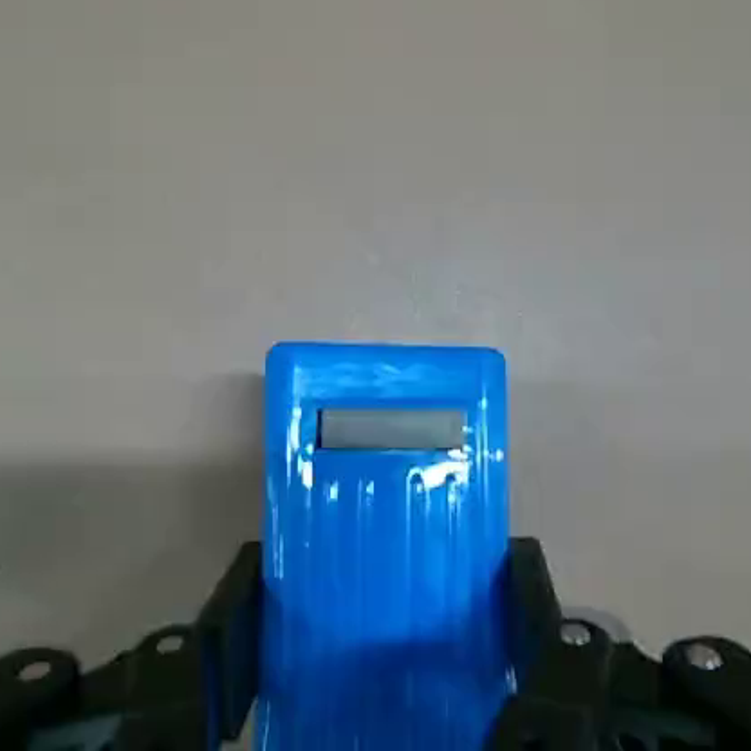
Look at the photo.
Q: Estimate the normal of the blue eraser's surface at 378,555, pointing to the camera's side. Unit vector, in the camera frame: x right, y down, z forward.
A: [0.04, -0.03, -1.00]
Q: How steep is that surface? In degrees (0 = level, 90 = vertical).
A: 4 deg
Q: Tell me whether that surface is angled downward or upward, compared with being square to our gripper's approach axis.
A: upward
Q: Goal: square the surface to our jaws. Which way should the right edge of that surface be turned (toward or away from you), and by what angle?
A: turn it toward me by 7 deg
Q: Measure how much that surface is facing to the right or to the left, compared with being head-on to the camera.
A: to the right by 3 deg
